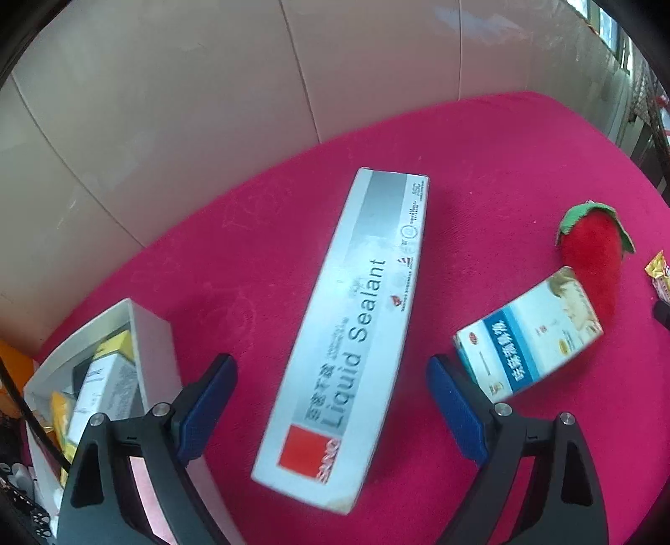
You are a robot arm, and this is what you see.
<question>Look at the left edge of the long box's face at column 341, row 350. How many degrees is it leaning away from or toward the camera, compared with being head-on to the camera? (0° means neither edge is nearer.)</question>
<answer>7 degrees away from the camera</answer>
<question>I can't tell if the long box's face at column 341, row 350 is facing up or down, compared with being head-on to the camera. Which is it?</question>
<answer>Up</answer>
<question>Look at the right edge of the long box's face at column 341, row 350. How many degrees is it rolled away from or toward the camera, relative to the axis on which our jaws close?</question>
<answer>10 degrees toward the camera</answer>
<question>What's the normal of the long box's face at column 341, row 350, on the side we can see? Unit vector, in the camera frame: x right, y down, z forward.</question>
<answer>(-0.14, -0.47, -0.87)</answer>
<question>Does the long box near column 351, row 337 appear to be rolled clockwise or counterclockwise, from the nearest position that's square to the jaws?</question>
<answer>Clockwise</answer>
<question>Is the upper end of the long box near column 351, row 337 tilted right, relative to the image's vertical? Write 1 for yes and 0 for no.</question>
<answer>1</answer>
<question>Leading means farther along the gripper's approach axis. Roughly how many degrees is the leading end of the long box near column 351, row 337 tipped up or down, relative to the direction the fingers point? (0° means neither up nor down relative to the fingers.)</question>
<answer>52 degrees up</answer>
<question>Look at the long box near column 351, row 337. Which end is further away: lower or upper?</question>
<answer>The upper end</answer>
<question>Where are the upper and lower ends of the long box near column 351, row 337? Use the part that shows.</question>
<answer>column 395, row 168 and column 296, row 501</answer>
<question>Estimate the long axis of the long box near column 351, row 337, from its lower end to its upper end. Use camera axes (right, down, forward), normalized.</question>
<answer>(0.29, -0.86, 0.42)</answer>
